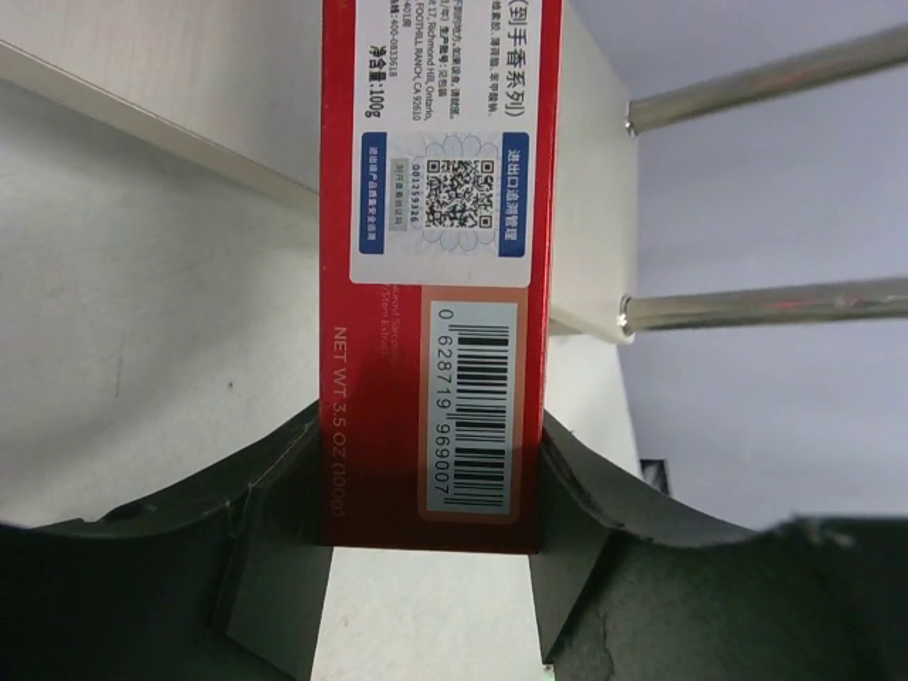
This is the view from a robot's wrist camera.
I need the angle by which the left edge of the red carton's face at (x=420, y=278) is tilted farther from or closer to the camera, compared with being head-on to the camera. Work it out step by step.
Normal (right, down, forward): [-0.07, 0.12, -0.99]
Result: Farther by 7 degrees.
